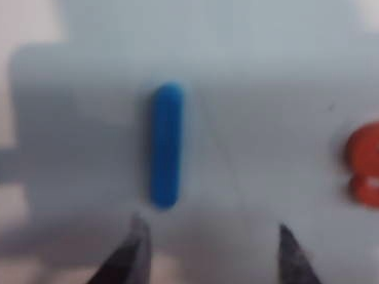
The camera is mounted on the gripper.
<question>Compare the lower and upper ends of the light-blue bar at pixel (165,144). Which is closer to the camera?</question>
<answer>upper</answer>
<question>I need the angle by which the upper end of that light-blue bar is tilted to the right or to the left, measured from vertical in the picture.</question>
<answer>right by 3°</answer>
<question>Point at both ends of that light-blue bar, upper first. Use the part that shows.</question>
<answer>(168,83) and (161,208)</answer>
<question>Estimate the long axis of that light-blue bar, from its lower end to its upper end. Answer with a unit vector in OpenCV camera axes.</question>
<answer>x=0.05, y=-0.90, z=-0.43</answer>
